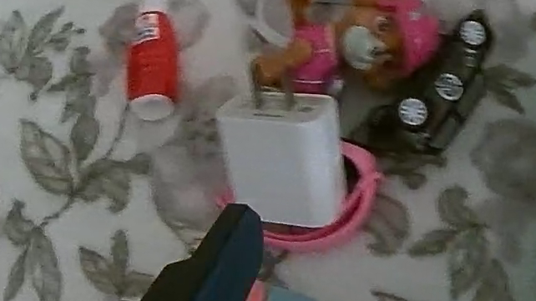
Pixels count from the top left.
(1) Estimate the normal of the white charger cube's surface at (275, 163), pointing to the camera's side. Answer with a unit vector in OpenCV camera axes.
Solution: x=-0.38, y=0.43, z=-0.82
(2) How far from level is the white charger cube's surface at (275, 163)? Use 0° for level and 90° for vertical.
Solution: 47°
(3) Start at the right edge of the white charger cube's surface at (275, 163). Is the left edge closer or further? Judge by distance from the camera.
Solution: Further
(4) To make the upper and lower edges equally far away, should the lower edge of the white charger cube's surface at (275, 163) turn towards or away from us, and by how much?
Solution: Turn it towards us by 29°
